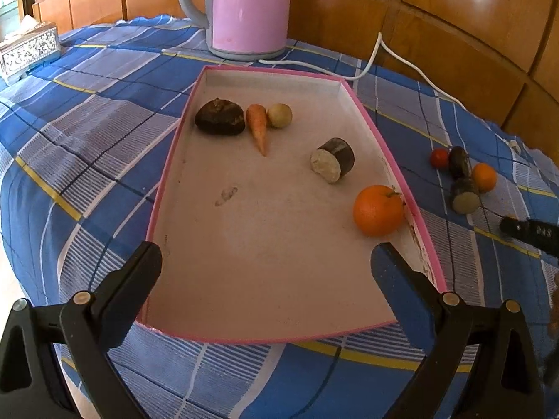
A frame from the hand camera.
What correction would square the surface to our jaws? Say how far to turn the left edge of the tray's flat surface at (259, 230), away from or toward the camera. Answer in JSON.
{"turn": "away", "degrees": 5}
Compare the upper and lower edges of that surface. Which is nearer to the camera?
lower
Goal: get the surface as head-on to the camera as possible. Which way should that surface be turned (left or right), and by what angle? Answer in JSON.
{"turn": "left", "degrees": 6}
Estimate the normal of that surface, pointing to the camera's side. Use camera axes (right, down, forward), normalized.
(0.15, -0.57, -0.81)
